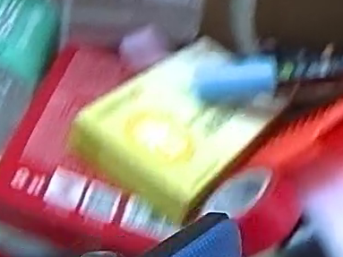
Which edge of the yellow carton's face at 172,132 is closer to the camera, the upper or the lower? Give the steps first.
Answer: Normal (right, down, forward): [0.29, -0.73, -0.62]
Result: Lower
